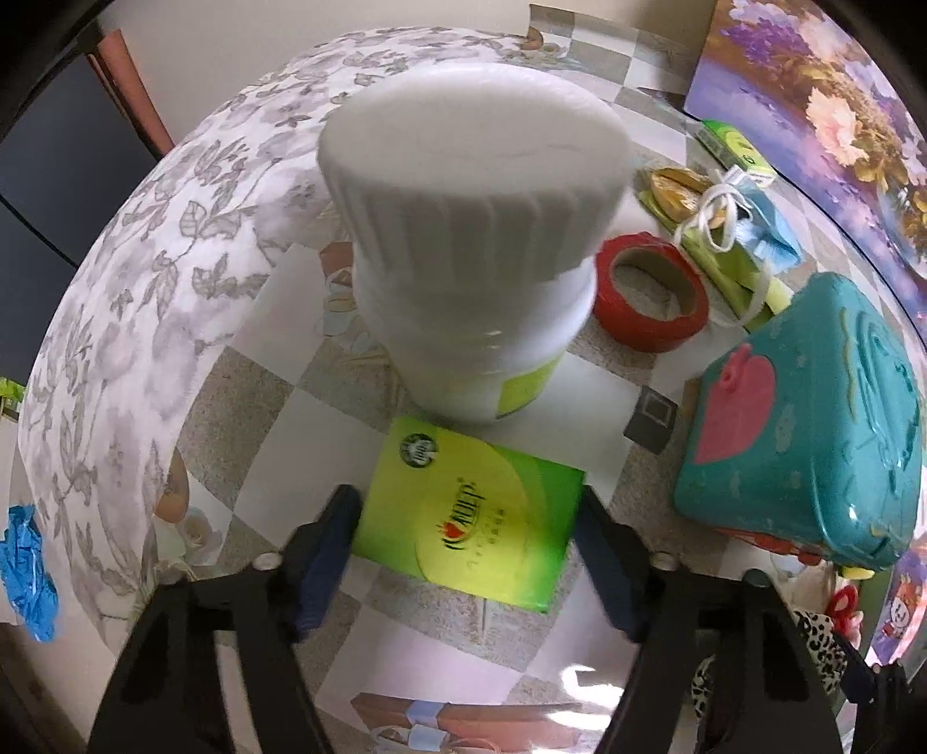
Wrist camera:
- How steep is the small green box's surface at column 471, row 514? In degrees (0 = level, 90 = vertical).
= 3 degrees
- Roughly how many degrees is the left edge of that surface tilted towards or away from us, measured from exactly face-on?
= 2 degrees towards us
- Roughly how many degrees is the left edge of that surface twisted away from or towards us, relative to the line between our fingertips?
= 0 degrees
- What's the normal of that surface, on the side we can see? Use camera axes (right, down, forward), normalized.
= [0.01, -0.37, -0.93]
